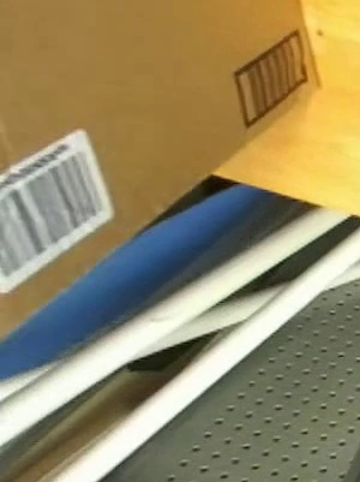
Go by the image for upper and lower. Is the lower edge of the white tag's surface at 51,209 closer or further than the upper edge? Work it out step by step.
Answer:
Normal (right, down, forward): (0.84, 0.20, -0.51)
Result: Further
